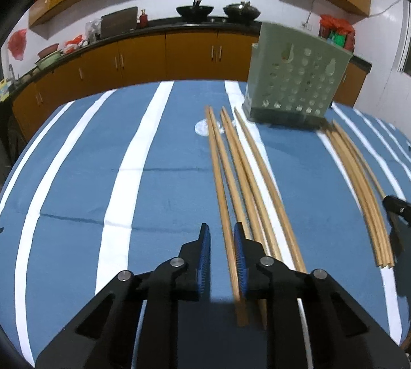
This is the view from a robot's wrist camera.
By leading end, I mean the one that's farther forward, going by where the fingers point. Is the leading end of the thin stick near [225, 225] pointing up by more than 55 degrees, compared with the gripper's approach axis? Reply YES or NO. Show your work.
Ends: upper [209, 123]; lower [242, 326]
Axis, lower to upper (right, down, forward): (-0.08, -0.80, 0.59)
Fingers: (0.08, -0.27, 0.96)
Result: NO
